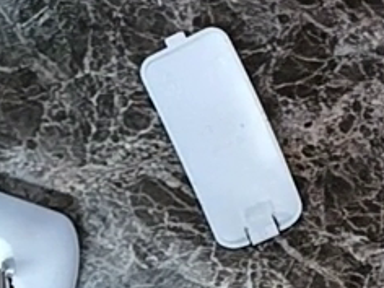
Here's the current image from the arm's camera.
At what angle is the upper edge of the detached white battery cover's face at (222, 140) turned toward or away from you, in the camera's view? Toward by 4 degrees
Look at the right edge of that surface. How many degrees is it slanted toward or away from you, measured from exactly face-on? Toward by 1 degree
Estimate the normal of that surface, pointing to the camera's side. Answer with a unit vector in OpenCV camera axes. x=-0.06, y=0.07, z=-1.00
